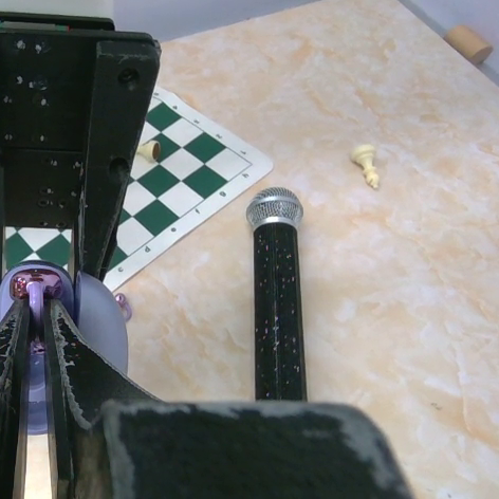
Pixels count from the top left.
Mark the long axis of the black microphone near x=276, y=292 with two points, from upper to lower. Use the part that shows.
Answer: x=272, y=187 and x=280, y=402
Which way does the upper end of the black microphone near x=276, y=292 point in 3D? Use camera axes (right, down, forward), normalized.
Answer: x=-0.01, y=-0.88, z=0.48
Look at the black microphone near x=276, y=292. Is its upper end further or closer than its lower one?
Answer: Further
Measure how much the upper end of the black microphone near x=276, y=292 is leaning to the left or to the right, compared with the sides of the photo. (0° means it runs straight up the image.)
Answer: Left by 2 degrees
